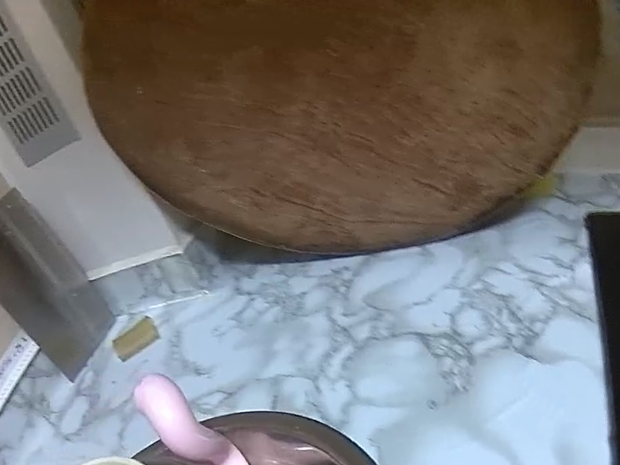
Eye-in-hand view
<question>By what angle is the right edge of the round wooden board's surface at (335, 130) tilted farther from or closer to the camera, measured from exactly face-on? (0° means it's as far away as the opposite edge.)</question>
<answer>8° closer to the camera</answer>
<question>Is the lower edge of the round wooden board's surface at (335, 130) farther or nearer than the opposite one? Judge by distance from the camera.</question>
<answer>farther</answer>
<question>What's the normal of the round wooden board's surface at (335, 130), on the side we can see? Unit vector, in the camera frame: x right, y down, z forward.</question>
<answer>[-0.15, 0.56, -0.82]</answer>
